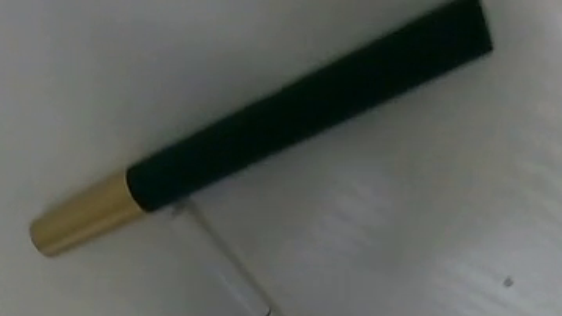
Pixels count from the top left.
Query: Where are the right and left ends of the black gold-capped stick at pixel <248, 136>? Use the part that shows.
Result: <486, 17> and <34, 245>
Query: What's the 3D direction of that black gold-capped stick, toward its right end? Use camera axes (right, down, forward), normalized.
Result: [0.86, -0.38, -0.33]
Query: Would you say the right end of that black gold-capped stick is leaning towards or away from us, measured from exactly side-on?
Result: towards
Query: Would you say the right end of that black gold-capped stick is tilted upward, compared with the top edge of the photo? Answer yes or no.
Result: yes
